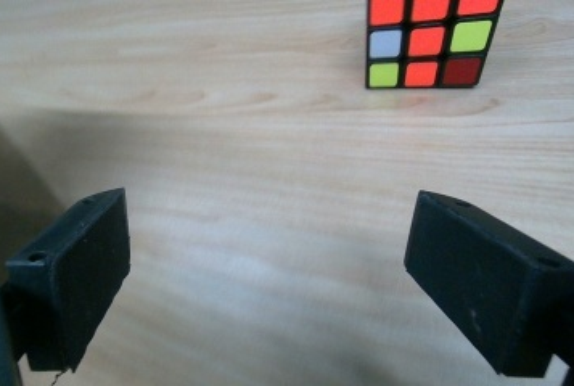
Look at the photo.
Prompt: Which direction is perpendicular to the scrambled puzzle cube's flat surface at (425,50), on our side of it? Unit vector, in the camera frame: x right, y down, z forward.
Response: [-0.20, 0.73, -0.65]

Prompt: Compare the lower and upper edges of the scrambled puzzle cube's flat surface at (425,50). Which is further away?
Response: the lower edge

